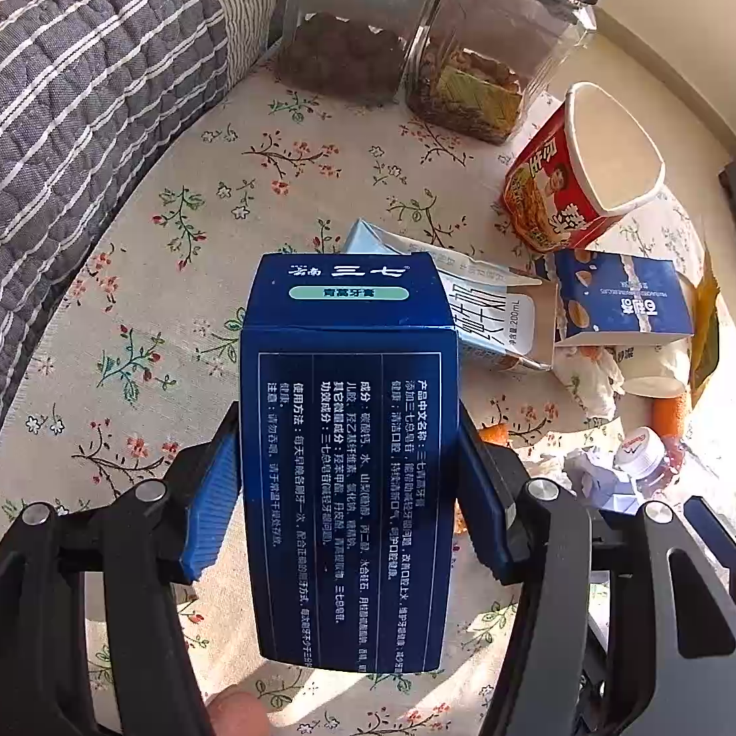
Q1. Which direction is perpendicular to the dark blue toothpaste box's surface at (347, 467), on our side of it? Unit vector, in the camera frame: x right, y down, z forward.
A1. (0.06, 0.03, -1.00)

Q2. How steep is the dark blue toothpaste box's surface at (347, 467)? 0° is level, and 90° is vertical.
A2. 17°

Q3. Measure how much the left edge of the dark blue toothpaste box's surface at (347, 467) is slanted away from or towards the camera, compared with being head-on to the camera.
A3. Towards the camera by 1°

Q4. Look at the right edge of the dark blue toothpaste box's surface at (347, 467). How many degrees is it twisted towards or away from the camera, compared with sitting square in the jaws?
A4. 0°

